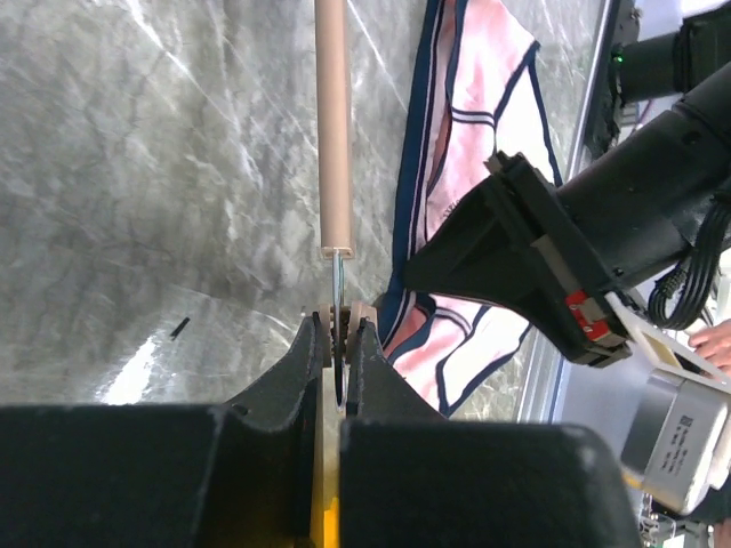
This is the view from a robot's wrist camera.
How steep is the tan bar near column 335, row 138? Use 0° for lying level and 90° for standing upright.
2 degrees

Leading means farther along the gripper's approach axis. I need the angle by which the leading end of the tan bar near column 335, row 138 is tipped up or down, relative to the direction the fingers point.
42 degrees up

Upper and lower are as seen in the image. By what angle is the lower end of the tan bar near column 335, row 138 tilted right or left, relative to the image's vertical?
1 degree right

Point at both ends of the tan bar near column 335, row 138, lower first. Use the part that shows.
column 336, row 257 and column 333, row 0

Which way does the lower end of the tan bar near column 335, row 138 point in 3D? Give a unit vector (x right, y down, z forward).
x=0.01, y=1.00, z=0.03

